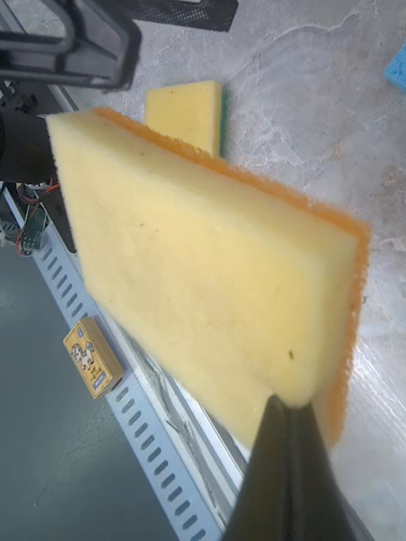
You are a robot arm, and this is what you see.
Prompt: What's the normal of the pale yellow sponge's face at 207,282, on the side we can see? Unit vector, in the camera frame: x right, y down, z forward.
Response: (-0.71, 0.41, -0.57)

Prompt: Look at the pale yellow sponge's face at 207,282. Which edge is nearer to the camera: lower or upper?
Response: upper

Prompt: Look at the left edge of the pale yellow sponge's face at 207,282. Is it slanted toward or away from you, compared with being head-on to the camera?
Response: away

